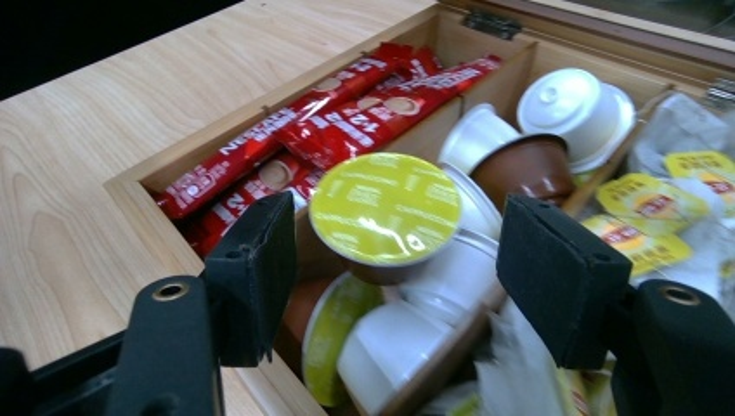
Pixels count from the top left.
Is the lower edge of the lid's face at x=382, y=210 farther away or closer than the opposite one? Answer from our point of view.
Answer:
closer
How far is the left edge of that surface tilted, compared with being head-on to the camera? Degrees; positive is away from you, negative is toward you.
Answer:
1
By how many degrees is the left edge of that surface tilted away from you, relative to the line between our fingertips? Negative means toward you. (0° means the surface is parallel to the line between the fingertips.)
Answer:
3
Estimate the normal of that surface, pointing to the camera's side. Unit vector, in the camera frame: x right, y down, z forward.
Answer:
x=-0.05, y=-0.64, z=-0.77
